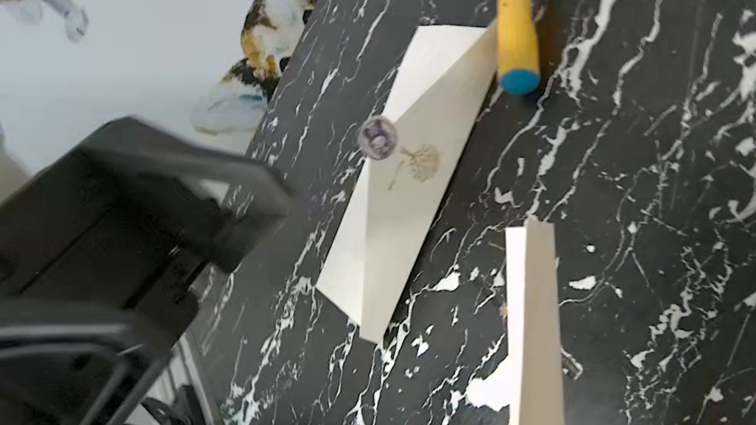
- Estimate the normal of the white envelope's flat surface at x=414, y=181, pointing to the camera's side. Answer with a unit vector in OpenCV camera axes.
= (0.26, 0.18, -0.95)
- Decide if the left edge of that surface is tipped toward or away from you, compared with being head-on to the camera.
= Toward me.
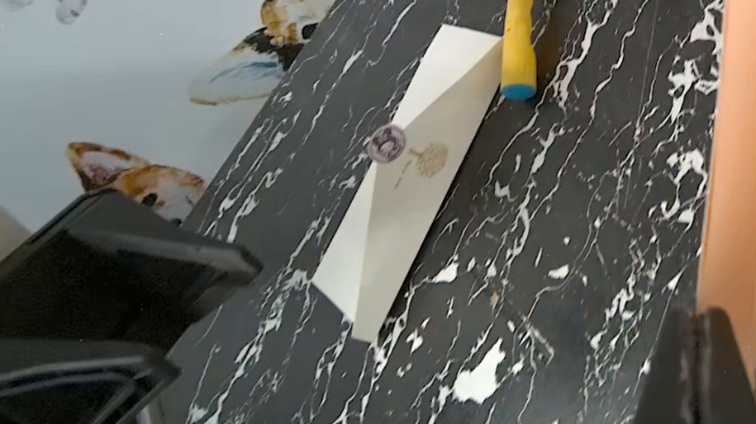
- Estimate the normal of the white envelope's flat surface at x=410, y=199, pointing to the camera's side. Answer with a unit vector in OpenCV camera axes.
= (0.28, 0.27, -0.92)
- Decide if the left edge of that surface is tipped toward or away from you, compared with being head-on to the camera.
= Toward me.
